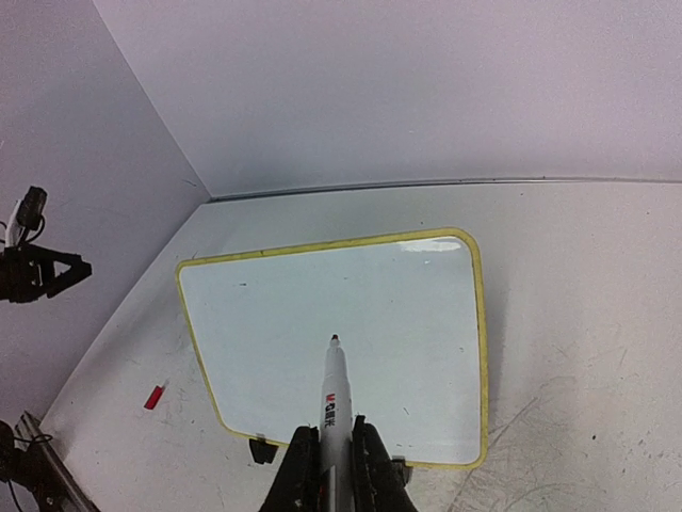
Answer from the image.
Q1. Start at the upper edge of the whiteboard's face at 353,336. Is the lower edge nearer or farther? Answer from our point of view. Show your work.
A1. Normal (right, down, forward): [-0.39, 0.18, -0.90]
Result: farther

